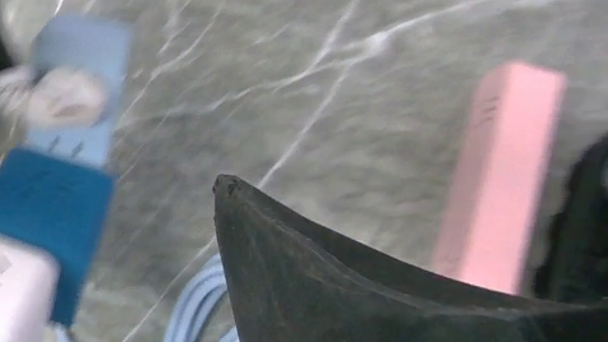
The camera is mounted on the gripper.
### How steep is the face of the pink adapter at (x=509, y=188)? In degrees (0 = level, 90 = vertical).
2°

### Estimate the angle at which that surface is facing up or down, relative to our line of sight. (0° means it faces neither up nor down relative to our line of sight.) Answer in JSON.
{"direction": "up", "degrees": 7}

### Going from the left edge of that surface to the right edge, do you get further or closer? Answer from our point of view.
further

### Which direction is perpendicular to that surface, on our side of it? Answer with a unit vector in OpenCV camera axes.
(0.16, -0.13, -0.98)

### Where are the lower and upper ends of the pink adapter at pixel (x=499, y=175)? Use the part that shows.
(x=475, y=285) and (x=524, y=64)

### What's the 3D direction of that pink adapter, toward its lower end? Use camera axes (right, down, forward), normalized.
(-0.26, 0.95, -0.18)

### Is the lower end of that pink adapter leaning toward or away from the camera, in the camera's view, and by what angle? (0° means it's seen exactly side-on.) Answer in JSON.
{"direction": "toward", "degrees": 15}

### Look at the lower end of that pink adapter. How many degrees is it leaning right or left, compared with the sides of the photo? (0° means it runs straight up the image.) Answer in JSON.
{"direction": "left", "degrees": 12}

